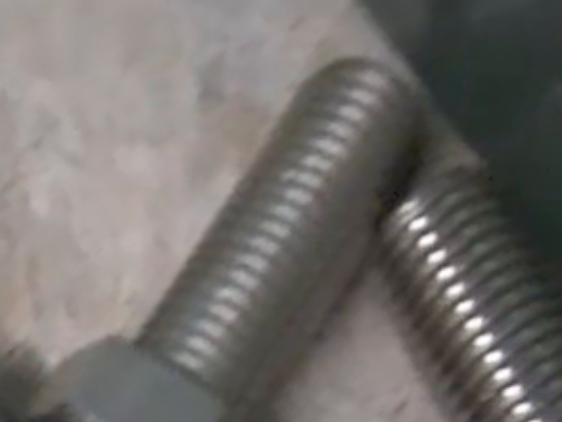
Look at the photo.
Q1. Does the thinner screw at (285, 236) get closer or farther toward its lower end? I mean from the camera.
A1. Closer.

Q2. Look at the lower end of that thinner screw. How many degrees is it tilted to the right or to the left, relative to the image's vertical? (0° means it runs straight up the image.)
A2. To the left by 32°.

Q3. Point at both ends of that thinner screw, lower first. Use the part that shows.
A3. (191, 386) and (391, 67)

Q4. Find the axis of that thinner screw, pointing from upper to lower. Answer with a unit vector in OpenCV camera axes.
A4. (-0.50, 0.73, -0.47)

